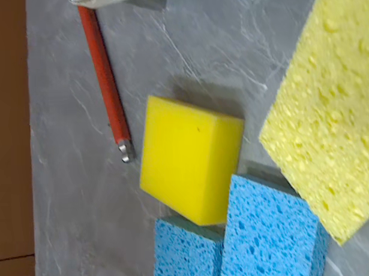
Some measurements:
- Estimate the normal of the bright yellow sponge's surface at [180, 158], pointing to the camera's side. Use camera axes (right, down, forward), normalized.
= [-0.81, -0.03, -0.58]
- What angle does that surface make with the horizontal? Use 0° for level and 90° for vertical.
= 1 deg.
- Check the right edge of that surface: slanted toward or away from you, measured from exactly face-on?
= Toward me.
